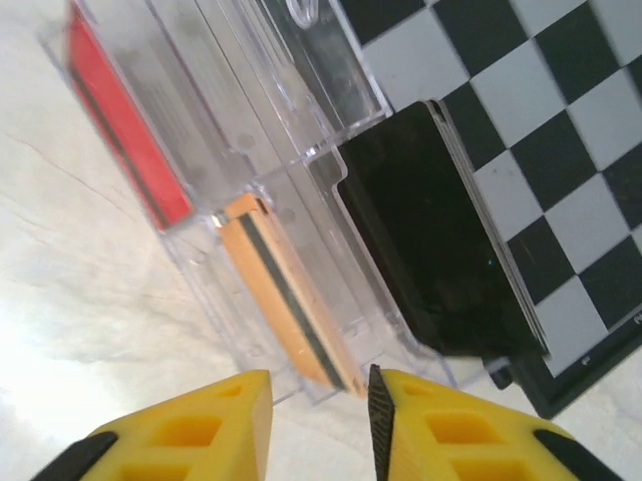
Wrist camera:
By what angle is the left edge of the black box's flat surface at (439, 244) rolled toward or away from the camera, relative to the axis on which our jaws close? away from the camera by 33°
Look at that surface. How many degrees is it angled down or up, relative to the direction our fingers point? down by 1°
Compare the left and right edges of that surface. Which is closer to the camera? the right edge
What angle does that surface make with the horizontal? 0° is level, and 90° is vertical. 48°
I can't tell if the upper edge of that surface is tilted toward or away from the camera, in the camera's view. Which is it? toward the camera
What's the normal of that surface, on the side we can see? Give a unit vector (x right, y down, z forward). (-0.54, 0.39, -0.75)
